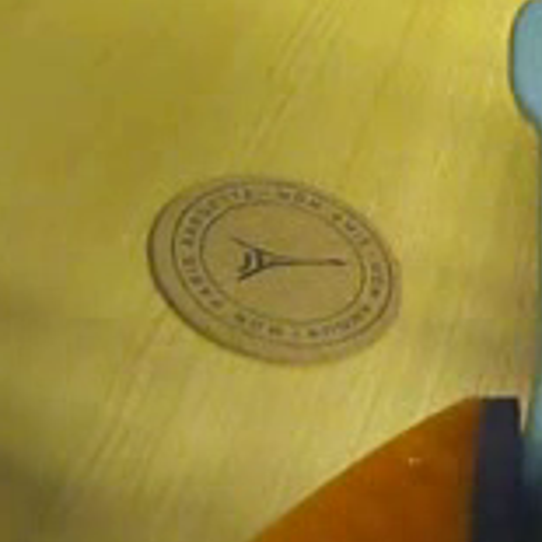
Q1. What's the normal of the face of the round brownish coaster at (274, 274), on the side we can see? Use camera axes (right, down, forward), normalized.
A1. x=0.22, y=-0.59, z=-0.78

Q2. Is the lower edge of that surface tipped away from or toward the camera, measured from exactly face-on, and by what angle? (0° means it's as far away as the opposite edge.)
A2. 37 deg toward

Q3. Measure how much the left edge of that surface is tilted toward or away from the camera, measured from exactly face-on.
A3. 16 deg toward

